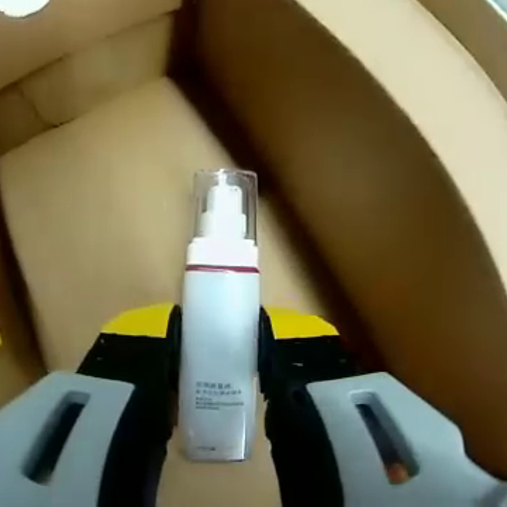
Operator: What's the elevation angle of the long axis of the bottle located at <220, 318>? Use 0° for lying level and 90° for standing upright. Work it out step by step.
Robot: Ends: upper <225, 169>; lower <212, 462>
Axis, lower to upper (right, down, forward): x=-0.01, y=-0.96, z=0.28
Up: x=0.16, y=-0.14, z=-0.98
Result: 8°
